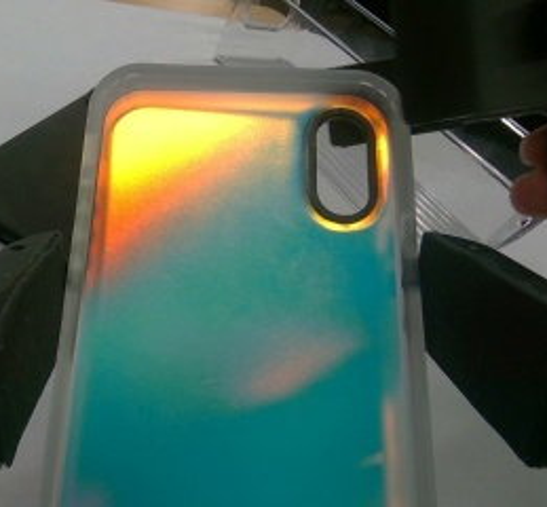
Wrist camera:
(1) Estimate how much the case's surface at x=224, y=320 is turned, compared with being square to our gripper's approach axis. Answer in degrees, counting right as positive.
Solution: -4
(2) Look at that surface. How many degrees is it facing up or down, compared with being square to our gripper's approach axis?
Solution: 32° up.
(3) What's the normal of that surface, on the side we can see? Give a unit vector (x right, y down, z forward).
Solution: (0.10, -0.26, -0.96)
